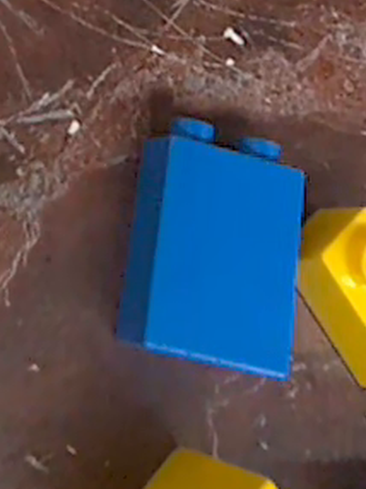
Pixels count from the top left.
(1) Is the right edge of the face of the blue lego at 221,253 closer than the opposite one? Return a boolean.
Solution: false
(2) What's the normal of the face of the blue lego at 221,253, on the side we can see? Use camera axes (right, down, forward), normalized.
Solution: x=0.41, y=-0.02, z=-0.91
